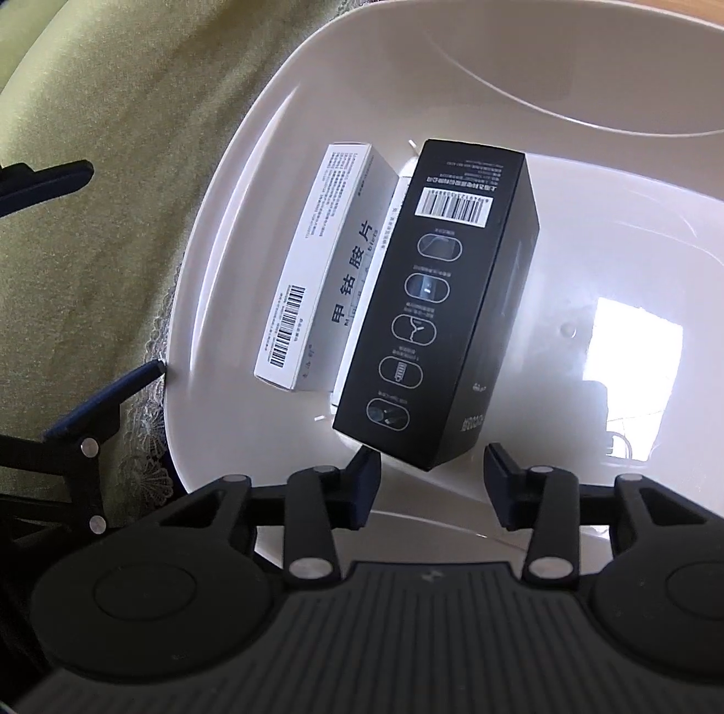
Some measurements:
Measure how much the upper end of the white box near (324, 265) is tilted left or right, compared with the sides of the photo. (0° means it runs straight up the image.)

right by 17°

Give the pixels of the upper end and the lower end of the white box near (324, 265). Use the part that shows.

(366, 144) and (290, 389)

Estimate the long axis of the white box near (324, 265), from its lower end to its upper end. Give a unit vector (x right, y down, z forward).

[0.27, -0.96, -0.06]

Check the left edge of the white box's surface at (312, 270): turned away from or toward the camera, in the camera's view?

away

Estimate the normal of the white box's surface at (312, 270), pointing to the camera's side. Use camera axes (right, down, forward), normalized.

[-0.42, -0.07, -0.90]

